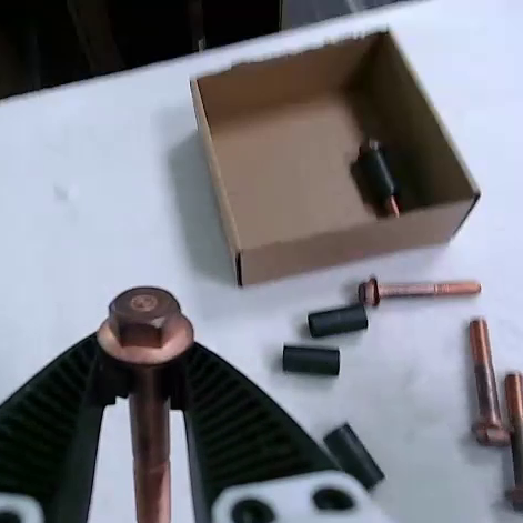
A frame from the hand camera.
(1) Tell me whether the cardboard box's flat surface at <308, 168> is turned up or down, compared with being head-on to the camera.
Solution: up
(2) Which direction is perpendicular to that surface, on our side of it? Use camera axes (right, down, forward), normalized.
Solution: [0.00, -0.45, -0.90]
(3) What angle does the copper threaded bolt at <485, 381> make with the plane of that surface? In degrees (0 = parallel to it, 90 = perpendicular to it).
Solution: 7°
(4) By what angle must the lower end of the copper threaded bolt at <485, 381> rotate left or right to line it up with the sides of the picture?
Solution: turn it left by 7°
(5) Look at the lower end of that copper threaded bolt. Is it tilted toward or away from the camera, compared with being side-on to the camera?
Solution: toward
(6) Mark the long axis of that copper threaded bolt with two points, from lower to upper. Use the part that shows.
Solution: <493, 445> and <476, 319>
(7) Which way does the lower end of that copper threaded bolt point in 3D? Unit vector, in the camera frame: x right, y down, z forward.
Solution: [-0.09, 0.83, -0.54]
